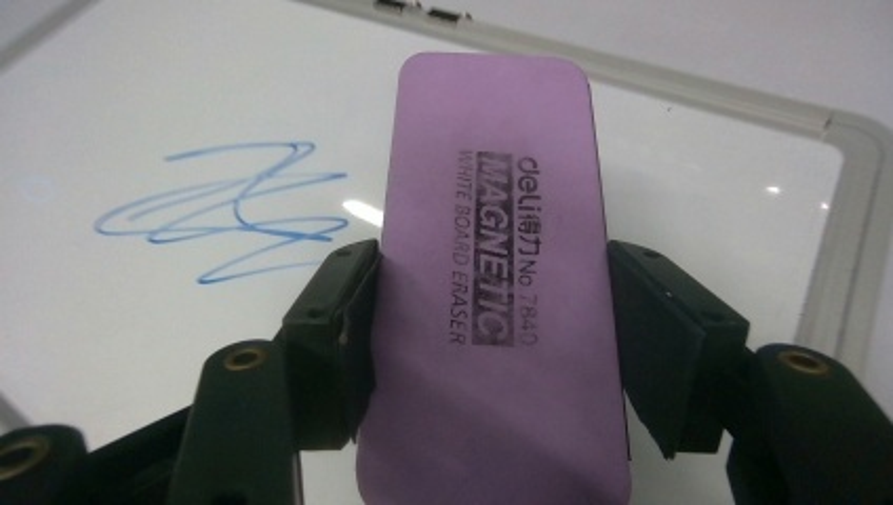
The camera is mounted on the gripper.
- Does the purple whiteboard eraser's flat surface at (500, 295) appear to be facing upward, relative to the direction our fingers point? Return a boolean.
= True
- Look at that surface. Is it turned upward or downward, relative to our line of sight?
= Upward.
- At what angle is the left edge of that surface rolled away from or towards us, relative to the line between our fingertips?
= Away from us by 2°.
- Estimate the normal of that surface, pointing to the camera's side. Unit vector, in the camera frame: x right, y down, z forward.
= x=-0.03, y=-0.36, z=-0.93
